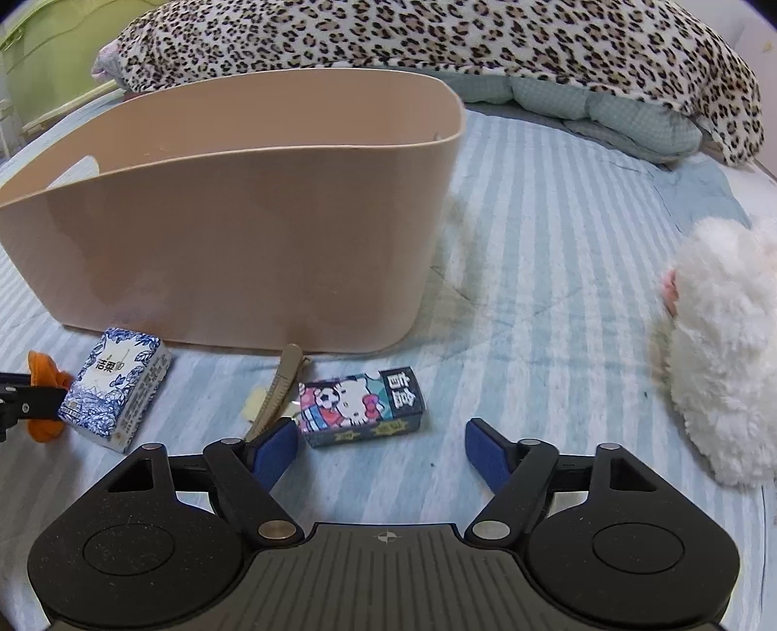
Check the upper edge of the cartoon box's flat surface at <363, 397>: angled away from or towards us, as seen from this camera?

away

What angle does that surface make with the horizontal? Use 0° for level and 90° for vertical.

6 degrees

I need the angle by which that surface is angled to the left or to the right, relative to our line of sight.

0 degrees

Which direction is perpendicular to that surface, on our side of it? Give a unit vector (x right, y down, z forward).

x=0.07, y=-0.59, z=-0.81

